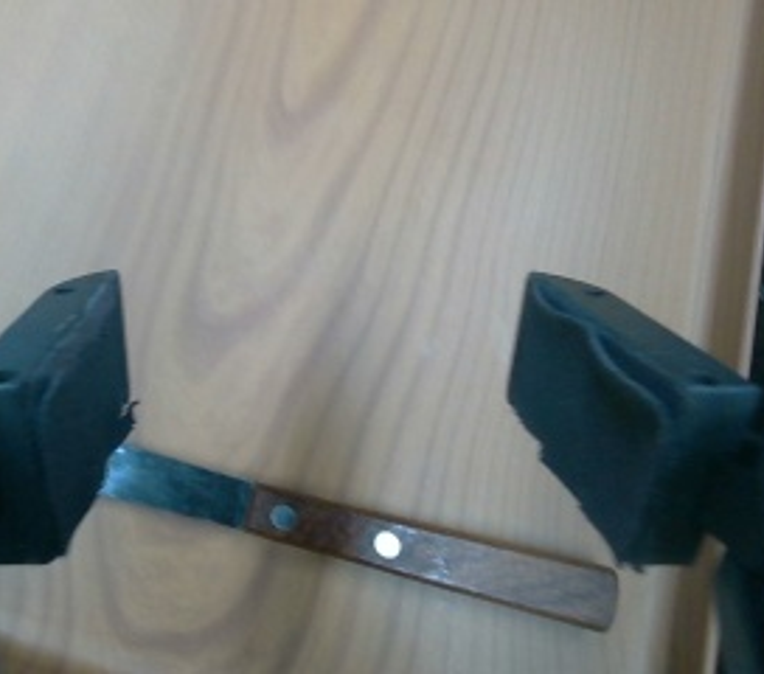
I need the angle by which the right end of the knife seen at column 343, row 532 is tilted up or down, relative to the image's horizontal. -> 15 deg down.
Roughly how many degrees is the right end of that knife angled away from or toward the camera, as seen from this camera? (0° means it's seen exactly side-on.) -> 9 deg away.
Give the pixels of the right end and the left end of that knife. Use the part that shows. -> column 614, row 603 and column 105, row 469
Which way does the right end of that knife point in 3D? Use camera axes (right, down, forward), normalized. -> [0.96, 0.25, 0.13]
